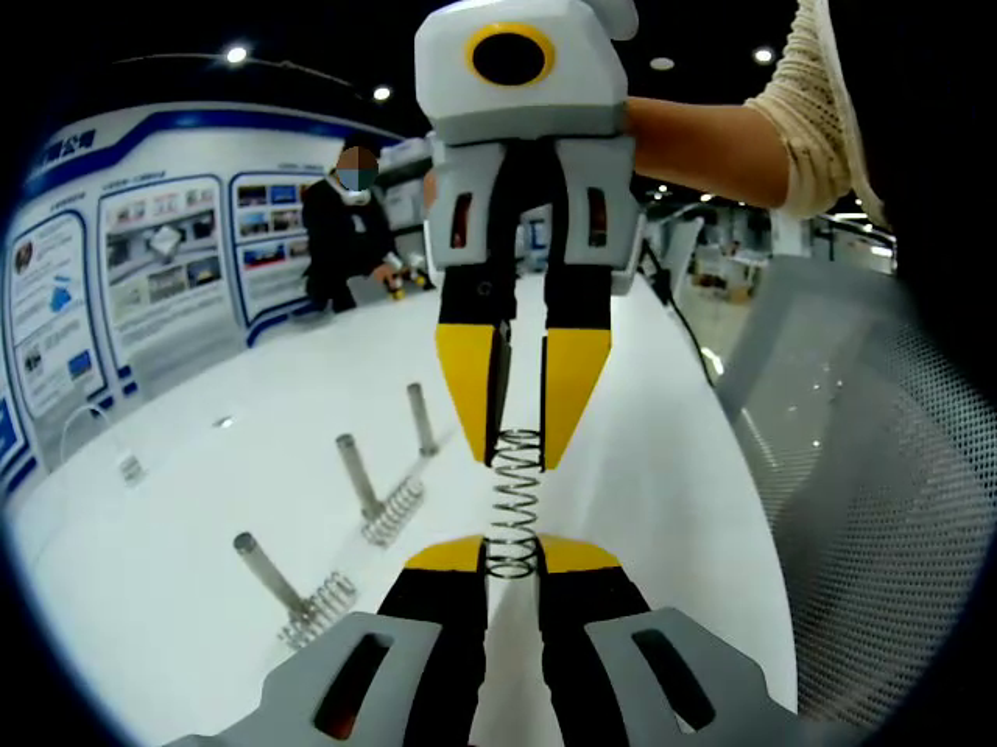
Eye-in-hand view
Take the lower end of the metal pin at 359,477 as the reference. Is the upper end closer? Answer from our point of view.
yes

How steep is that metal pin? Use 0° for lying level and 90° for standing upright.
90 deg

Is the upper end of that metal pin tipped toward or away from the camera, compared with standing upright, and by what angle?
0 deg

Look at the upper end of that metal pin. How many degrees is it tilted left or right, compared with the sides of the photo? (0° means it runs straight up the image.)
left by 22 deg

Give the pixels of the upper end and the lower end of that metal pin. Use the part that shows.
343,435 and 376,518

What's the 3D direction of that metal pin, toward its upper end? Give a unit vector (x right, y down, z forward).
[-0.10, -0.93, -0.37]

